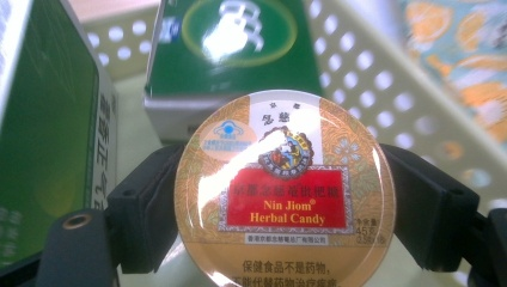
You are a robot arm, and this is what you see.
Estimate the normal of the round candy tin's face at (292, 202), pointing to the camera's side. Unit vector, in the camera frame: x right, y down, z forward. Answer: x=-0.01, y=-0.27, z=-0.96
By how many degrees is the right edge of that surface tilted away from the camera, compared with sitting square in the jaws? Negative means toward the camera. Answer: 0
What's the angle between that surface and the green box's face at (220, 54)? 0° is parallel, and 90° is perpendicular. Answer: 12°
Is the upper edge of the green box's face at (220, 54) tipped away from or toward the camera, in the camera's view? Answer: Away
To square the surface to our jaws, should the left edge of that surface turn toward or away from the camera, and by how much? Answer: Turn it away from the camera by 4°
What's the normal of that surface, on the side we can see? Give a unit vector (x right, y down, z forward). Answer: x=0.07, y=-0.46, z=-0.89
